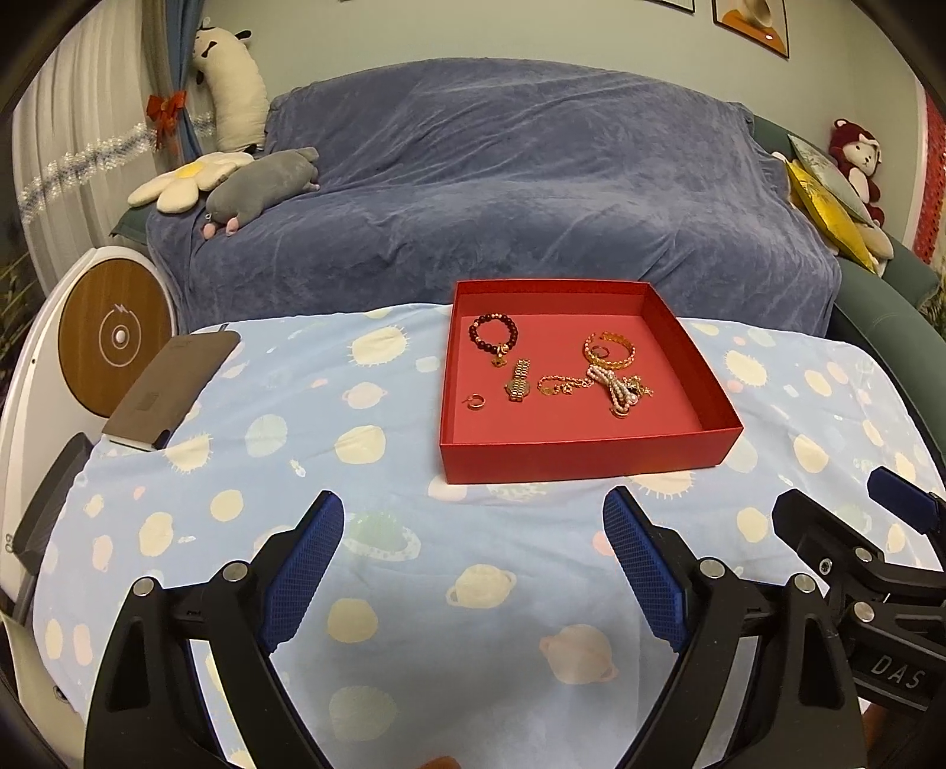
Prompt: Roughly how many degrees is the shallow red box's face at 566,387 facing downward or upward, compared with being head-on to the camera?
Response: 46 degrees up

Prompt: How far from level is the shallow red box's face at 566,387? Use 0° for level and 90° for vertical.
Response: 2 degrees

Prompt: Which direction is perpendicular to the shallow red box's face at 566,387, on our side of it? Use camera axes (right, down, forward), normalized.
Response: x=-0.05, y=-0.72, z=-0.69

